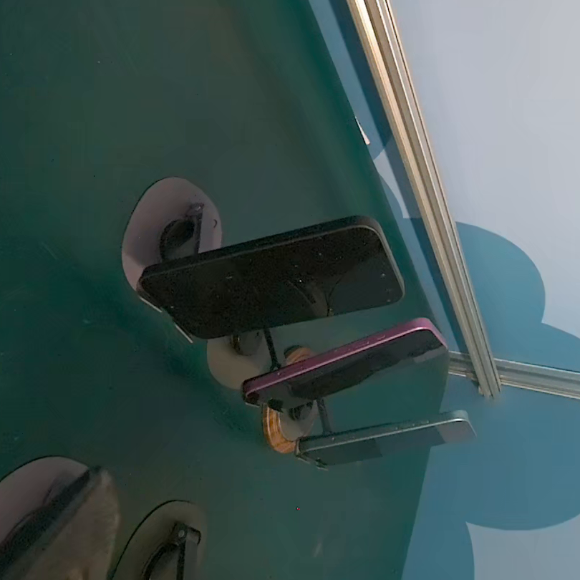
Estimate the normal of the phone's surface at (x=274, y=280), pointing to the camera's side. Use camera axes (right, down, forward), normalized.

[-0.11, 0.79, -0.60]

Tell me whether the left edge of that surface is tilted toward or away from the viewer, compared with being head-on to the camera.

Away

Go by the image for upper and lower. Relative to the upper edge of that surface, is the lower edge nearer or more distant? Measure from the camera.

More distant

